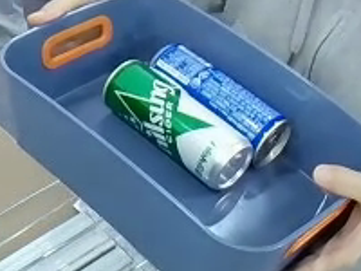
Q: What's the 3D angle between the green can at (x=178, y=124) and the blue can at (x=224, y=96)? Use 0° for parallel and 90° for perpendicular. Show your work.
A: Ends: right (x=242, y=175); left (x=111, y=75)
Axis, left to right (right, down, forward): (0.72, 0.57, -0.39)
Other ends: right (x=286, y=145); left (x=159, y=50)
Other axis, left to right: (0.72, 0.58, -0.38)
Result: 1°
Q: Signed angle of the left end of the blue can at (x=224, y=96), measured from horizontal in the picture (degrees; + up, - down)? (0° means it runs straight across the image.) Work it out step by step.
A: Ends: left (x=159, y=50); right (x=286, y=145)
Result: 37
